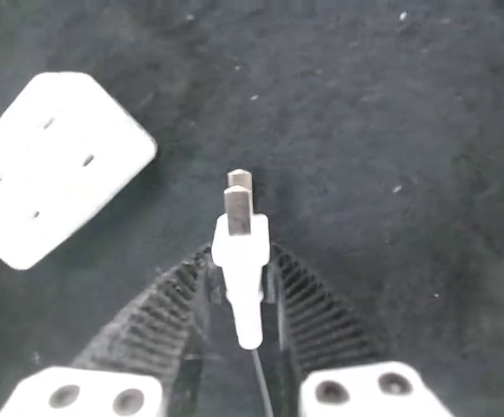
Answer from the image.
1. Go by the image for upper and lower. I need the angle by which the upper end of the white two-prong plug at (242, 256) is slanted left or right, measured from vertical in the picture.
Left by 5 degrees.
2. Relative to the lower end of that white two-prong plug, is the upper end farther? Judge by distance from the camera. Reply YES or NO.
NO
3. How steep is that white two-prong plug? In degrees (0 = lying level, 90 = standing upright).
5 degrees.
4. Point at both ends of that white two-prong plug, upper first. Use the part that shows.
(235, 169) and (249, 350)
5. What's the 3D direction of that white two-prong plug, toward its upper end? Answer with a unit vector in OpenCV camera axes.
x=-0.07, y=-0.97, z=-0.24
